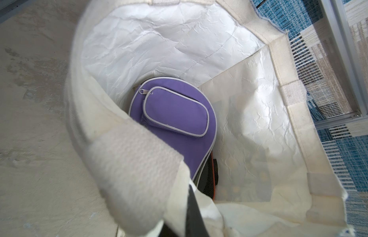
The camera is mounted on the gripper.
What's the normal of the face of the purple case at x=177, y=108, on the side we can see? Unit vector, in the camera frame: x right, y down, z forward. (0.50, -0.20, -0.84)
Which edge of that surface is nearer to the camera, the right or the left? left
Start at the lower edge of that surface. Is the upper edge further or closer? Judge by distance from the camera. further
